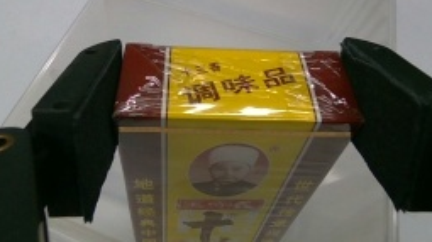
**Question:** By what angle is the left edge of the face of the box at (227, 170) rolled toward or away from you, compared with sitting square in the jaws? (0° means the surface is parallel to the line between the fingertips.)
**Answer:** 0 deg

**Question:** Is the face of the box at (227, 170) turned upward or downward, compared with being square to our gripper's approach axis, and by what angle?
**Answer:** 24 deg down

